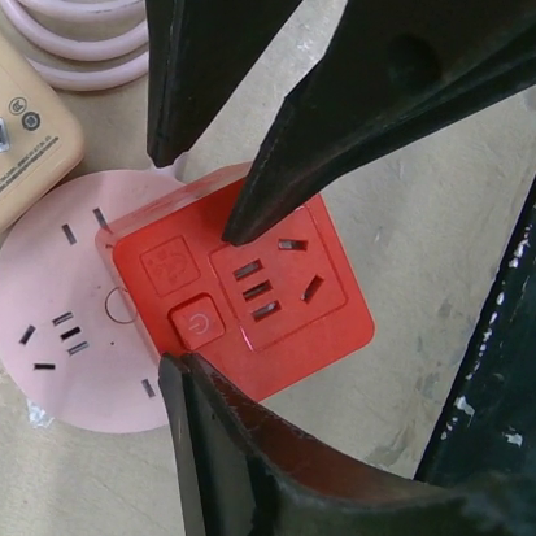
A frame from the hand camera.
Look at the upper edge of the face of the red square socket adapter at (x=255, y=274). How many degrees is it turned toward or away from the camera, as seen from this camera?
7° toward the camera
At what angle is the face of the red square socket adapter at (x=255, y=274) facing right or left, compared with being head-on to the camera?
20° right
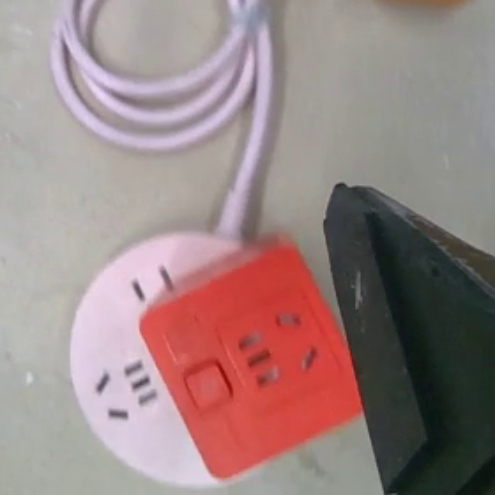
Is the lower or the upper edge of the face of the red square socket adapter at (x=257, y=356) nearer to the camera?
the upper edge
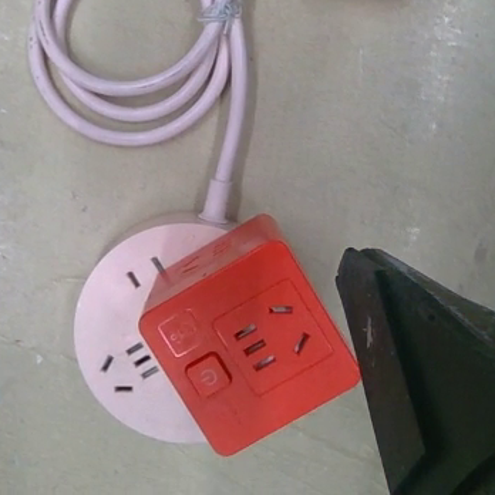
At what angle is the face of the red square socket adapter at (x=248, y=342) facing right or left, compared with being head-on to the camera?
3° right
